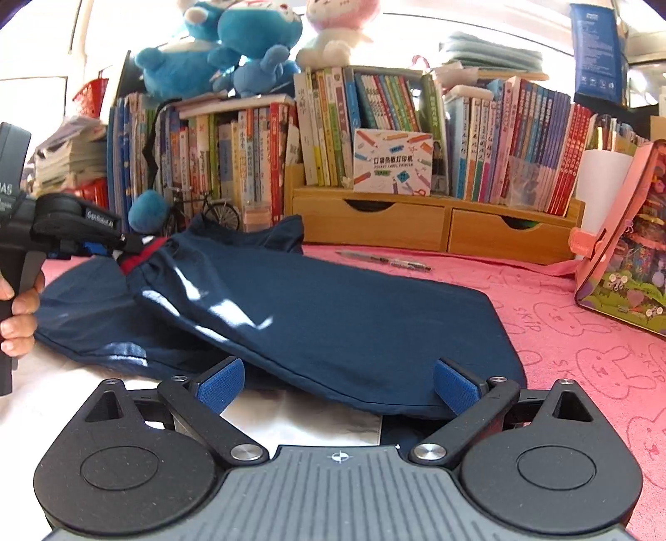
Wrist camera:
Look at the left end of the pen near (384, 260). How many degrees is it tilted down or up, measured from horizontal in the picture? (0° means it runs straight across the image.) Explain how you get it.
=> Ends: left (336, 251); right (431, 269)
Result: up by 10 deg
